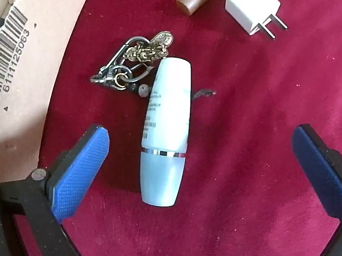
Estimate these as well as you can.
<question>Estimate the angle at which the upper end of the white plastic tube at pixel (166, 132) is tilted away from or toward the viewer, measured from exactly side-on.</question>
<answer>2° away.</answer>
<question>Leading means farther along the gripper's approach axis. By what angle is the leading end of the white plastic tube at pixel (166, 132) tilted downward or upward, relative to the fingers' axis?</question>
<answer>54° up.</answer>
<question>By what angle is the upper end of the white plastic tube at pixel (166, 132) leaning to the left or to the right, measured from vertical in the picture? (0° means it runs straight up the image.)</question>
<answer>7° right.</answer>
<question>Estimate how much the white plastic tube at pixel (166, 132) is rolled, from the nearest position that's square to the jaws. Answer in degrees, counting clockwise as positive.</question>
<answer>7</answer>
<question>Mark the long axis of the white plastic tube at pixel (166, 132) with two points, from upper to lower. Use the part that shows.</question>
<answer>(176, 57) and (158, 206)</answer>
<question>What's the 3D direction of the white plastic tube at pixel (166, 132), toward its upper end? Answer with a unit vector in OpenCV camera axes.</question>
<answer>(0.13, -0.99, 0.06)</answer>
